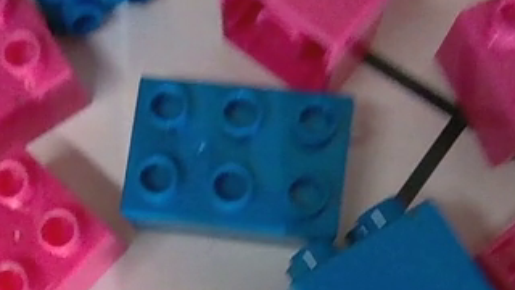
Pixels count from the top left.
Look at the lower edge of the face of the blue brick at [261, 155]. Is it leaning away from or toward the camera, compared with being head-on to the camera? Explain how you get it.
Normal (right, down, forward): [0.02, -0.34, -0.94]
Result: toward

